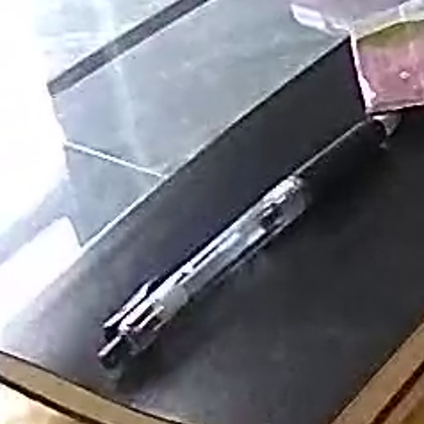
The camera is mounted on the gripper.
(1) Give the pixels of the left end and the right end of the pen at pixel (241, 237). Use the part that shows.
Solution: (98, 359) and (392, 122)
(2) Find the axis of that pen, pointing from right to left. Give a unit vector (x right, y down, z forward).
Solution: x=-0.71, y=0.49, z=-0.50
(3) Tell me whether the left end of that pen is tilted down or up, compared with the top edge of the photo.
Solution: down
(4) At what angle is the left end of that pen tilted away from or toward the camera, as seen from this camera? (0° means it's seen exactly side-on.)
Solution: 31° toward the camera
